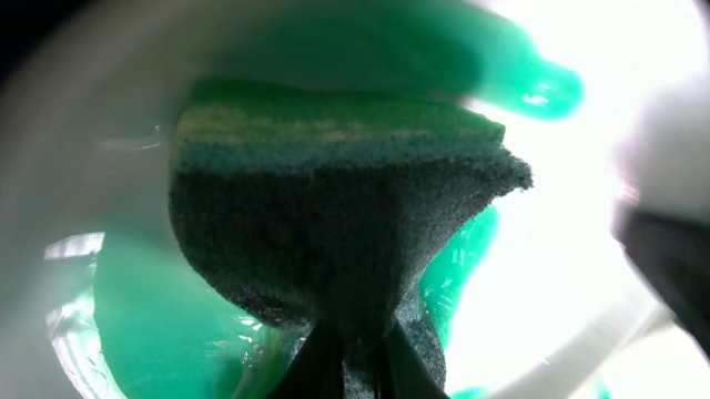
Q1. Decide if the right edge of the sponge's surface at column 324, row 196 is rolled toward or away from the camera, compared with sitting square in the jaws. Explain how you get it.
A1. Normal (right, down, forward): x=0.18, y=0.06, z=-0.98
Line between the fingertips: x=1.00, y=0.01, z=0.00
Result: Away from the camera

